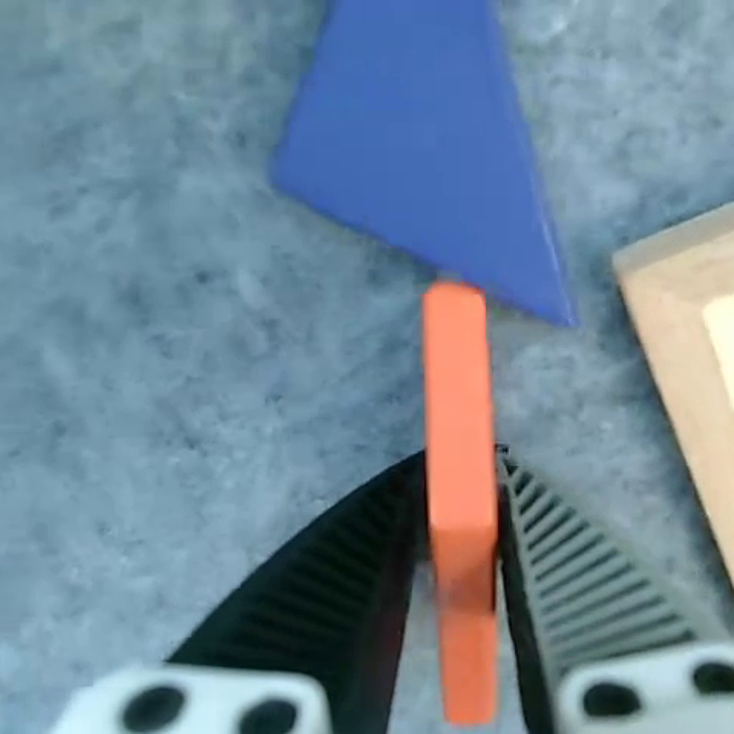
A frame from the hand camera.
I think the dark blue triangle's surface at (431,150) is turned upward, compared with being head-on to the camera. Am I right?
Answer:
no
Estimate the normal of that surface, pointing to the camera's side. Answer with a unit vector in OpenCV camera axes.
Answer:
(-0.13, 0.51, -0.85)
